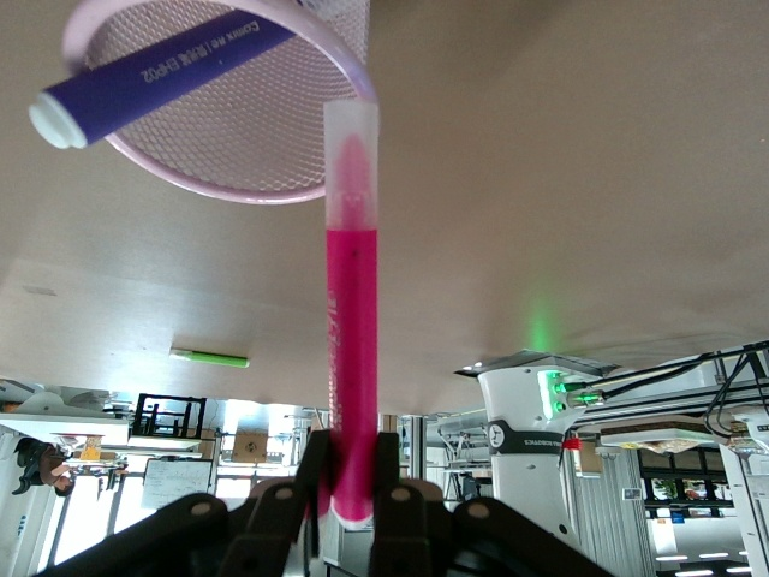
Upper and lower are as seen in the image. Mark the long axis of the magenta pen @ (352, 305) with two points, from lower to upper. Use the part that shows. (355, 525) and (350, 90)
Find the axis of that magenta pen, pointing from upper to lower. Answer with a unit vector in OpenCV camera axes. x=0.00, y=0.98, z=0.18
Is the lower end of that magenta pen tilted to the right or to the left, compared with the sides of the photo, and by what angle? 1 degree right
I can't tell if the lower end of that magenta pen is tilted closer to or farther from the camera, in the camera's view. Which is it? Farther
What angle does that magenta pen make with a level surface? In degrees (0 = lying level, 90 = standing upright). 57 degrees
